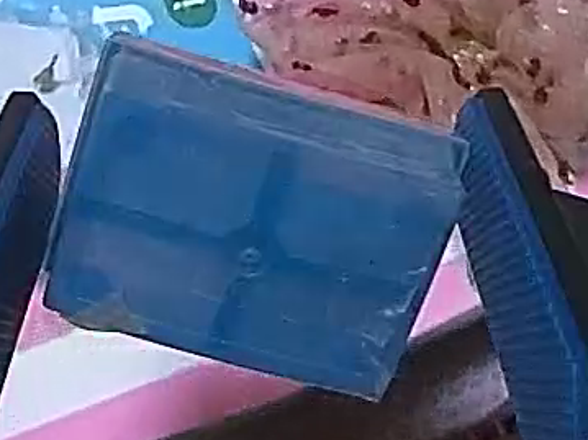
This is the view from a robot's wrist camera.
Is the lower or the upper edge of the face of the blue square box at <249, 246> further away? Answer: Lower.
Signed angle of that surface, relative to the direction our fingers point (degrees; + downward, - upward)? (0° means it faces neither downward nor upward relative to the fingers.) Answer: -17
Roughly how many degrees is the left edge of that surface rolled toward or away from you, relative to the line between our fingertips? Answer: 1 degree away.
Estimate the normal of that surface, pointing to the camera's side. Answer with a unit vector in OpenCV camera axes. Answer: (0.04, 0.30, -0.95)
